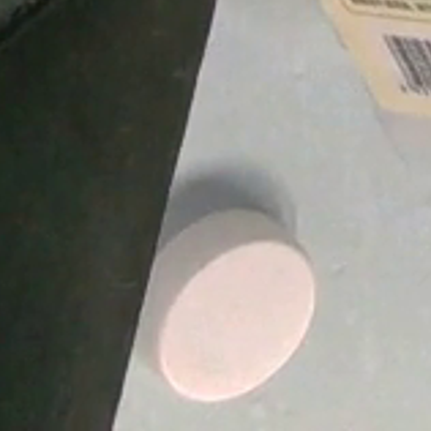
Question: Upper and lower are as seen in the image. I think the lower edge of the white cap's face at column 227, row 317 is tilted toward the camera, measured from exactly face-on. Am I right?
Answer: no

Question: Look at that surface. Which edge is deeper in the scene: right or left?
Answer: the right edge

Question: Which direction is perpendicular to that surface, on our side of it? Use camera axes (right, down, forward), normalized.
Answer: (0.37, 0.47, -0.80)

